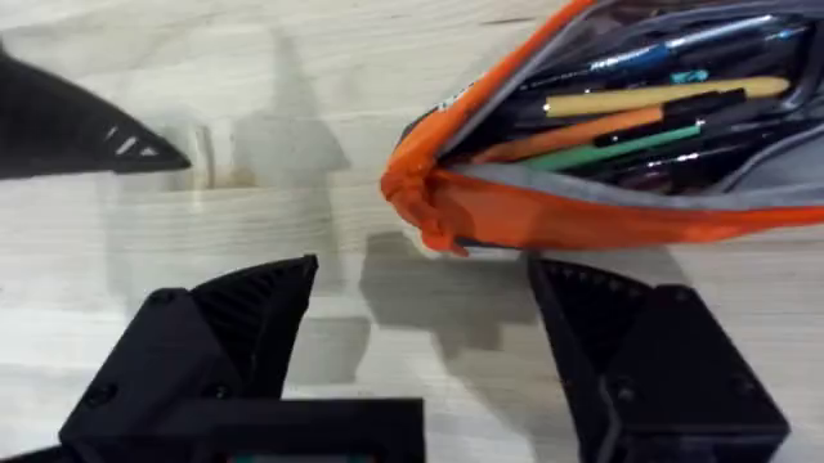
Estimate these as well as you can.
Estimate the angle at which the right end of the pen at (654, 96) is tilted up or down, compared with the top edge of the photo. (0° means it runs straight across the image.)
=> Up by 7°
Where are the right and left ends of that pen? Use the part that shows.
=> (790, 78) and (544, 110)
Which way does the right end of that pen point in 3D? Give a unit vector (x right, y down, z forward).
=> (0.99, -0.11, -0.12)
